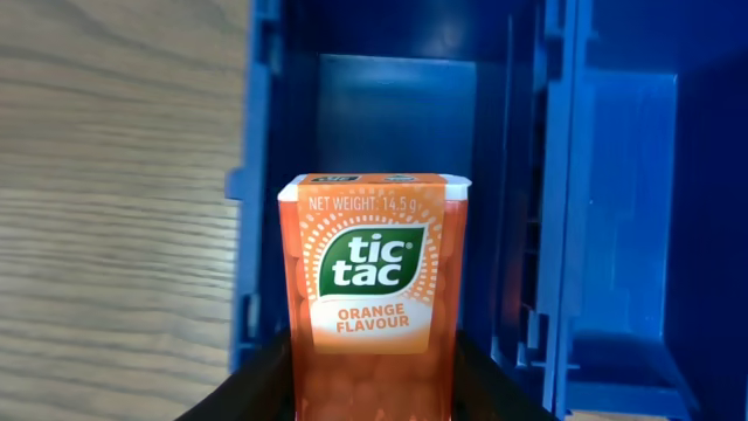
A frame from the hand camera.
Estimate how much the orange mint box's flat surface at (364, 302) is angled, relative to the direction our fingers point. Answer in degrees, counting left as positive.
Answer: -2
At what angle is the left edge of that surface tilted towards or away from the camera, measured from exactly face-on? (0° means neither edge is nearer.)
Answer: 1° towards.
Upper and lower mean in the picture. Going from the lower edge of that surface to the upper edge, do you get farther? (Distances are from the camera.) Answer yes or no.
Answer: No.
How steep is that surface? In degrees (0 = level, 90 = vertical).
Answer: 12°.
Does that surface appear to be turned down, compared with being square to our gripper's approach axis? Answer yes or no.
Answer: No.
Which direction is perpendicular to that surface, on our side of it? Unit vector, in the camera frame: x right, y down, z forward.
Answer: [0.03, 0.17, -0.98]
